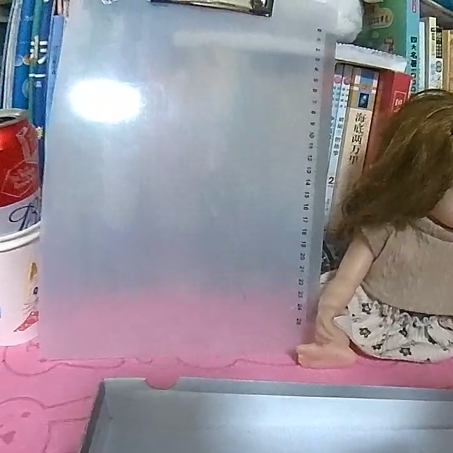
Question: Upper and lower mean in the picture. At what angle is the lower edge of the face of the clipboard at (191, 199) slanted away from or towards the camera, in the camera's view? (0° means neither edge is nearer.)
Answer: 7 degrees towards the camera

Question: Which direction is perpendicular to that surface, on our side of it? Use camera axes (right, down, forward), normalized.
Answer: [0.18, -0.06, -0.98]

